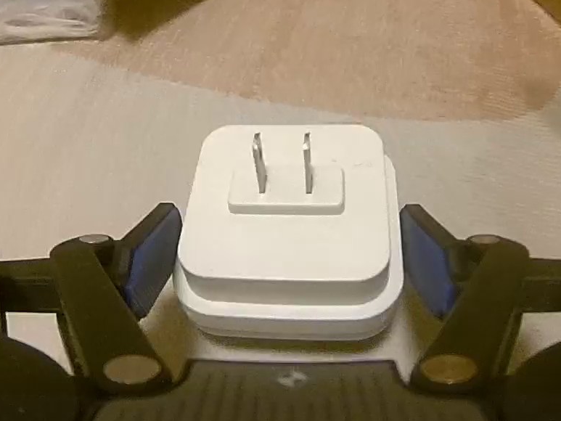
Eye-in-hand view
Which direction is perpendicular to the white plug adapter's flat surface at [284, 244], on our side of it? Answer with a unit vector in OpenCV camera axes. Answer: (-0.06, -0.56, -0.82)
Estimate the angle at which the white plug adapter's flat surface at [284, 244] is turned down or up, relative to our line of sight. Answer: up by 31°
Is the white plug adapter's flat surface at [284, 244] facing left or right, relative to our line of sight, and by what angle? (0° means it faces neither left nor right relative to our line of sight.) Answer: left by 4°
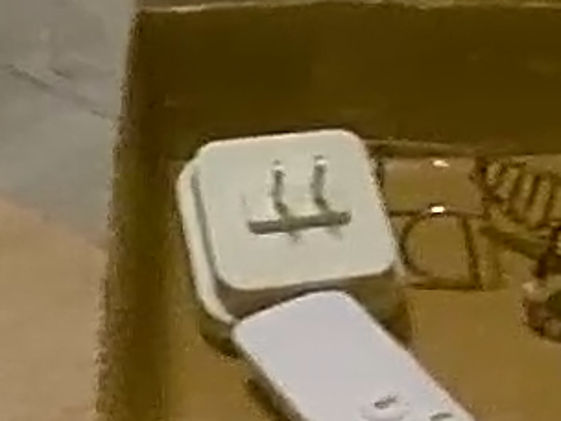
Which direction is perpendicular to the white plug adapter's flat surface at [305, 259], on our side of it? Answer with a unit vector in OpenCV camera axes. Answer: (0.10, -0.57, -0.82)
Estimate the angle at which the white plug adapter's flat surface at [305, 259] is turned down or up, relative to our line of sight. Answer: up by 33°
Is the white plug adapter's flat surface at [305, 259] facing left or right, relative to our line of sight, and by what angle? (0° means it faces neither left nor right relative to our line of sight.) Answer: right by 8°
